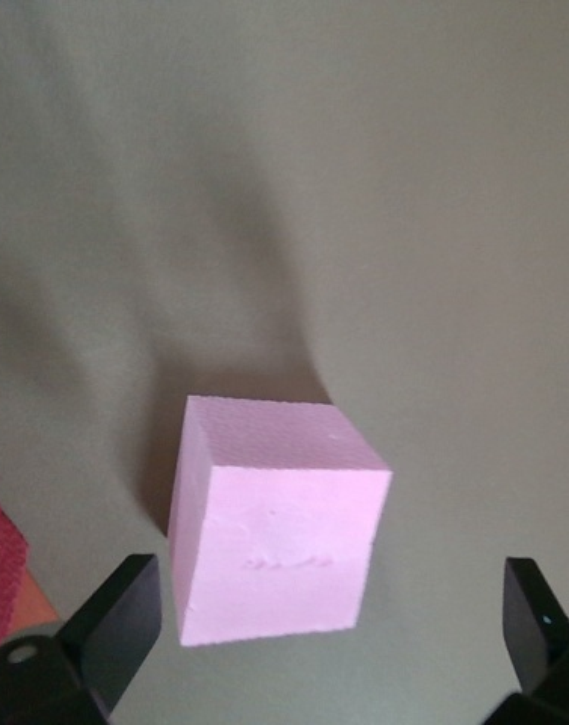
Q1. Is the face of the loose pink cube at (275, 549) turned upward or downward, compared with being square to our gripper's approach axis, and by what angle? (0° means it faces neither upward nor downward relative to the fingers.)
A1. Down by 14 deg.

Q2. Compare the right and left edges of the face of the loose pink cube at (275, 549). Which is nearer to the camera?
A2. Left.

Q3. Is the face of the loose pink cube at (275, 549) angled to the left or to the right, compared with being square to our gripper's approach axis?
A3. Right.

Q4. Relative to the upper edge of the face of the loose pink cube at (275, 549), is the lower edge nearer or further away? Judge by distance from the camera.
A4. Further away.

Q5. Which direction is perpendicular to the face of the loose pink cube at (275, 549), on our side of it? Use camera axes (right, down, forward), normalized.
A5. x=0.24, y=0.28, z=-0.93

